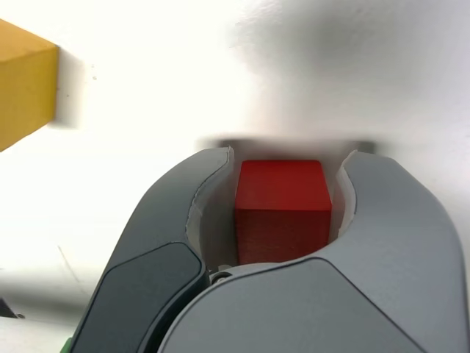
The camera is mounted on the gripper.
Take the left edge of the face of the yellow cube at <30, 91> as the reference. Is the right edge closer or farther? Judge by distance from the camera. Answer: farther
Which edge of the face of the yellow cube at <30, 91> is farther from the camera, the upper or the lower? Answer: lower
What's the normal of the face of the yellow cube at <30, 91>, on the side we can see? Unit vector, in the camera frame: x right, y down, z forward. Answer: (0.92, 0.37, 0.12)
